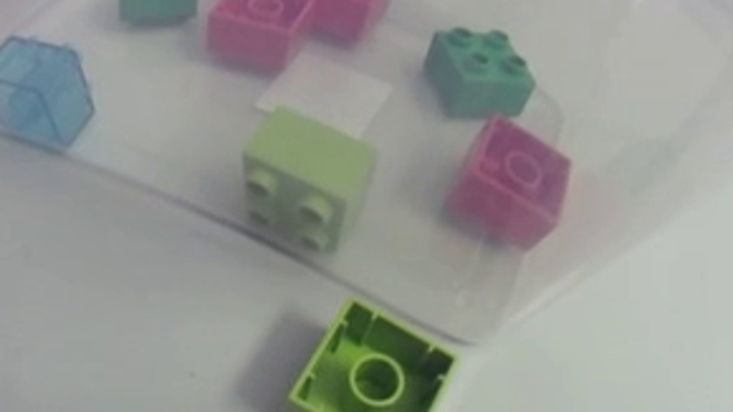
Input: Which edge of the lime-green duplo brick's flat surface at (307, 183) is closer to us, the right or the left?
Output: right
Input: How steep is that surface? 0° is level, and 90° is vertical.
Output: 85°
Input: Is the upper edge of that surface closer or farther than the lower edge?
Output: closer
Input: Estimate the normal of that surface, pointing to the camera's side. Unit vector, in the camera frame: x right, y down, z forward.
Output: [-0.42, 0.72, -0.55]
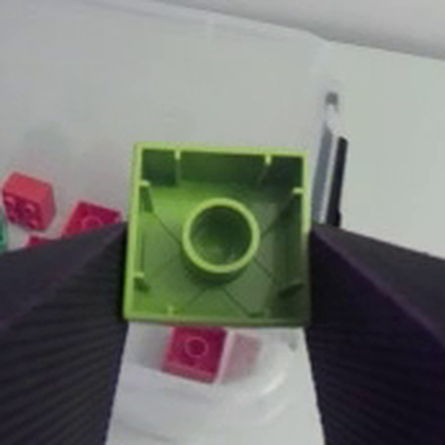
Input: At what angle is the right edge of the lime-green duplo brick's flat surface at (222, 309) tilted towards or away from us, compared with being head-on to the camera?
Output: away by 3°
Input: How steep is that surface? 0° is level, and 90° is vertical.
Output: 17°
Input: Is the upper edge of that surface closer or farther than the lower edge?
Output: farther
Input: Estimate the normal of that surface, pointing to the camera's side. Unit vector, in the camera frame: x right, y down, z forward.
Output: [0.06, -0.30, -0.95]
